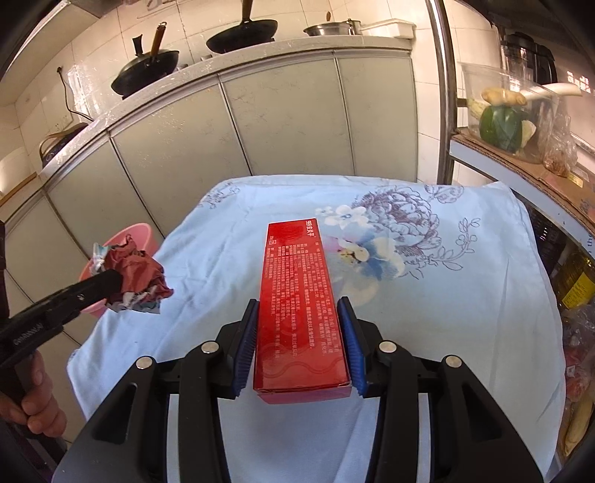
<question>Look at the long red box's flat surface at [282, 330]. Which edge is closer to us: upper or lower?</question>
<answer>lower</answer>
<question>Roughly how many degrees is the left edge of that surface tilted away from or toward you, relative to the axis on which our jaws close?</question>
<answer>9 deg away</answer>
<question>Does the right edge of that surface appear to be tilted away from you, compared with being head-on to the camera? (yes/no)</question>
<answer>no</answer>
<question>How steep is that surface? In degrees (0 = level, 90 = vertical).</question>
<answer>7 deg</answer>
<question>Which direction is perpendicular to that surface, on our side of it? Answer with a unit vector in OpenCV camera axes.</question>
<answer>(-0.15, -0.80, -0.58)</answer>
